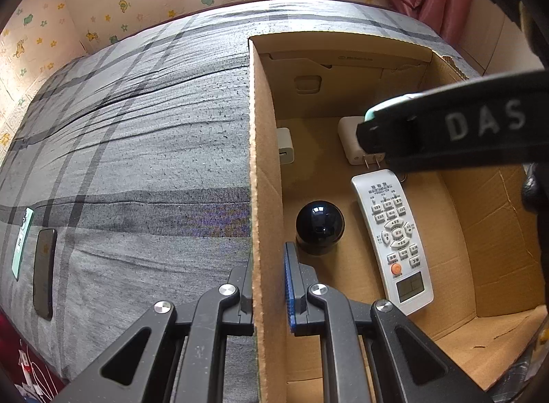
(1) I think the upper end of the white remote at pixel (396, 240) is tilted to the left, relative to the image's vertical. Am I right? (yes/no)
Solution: Yes.
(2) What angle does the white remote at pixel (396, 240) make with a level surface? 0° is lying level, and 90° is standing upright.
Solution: 7°.
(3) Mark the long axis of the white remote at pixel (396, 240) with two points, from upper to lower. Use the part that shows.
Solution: (371, 168) and (412, 313)
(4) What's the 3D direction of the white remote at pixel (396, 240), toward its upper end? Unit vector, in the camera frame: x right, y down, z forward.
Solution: [-0.21, -0.92, 0.33]
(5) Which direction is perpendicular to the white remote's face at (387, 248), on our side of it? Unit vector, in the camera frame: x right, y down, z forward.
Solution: [-0.05, -0.33, -0.94]
